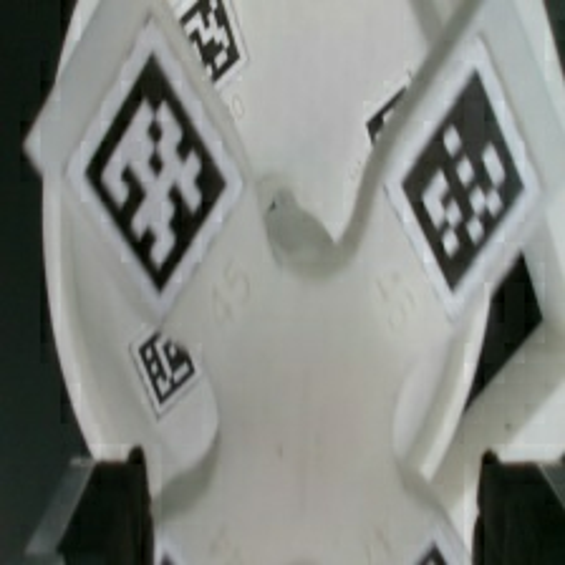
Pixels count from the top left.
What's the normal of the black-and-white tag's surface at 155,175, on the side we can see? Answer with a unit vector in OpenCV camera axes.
(0.03, 0.22, -0.98)
